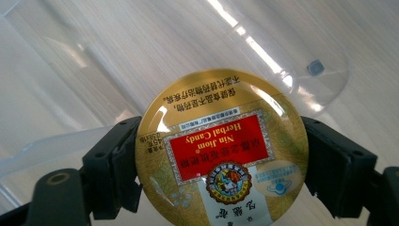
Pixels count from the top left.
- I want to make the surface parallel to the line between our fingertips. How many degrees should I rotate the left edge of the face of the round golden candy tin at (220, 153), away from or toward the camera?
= turn it 1° toward the camera
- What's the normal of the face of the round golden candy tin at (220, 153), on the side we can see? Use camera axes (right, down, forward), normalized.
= x=-0.01, y=0.03, z=-1.00
